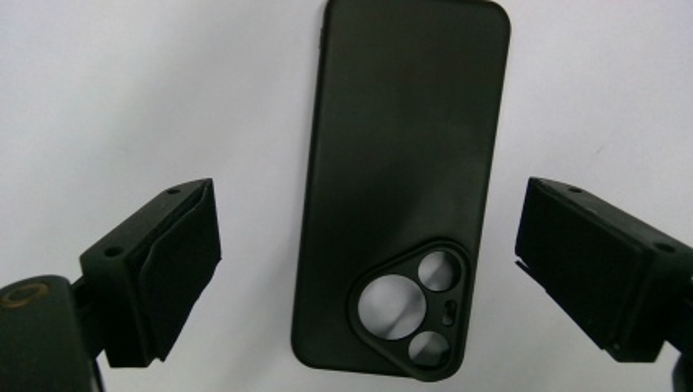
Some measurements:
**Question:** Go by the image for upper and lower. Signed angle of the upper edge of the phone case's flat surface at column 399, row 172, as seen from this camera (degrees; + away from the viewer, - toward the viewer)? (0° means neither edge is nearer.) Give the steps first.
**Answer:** Normal (right, down, forward): [0.01, 0.08, -1.00]
Result: -1

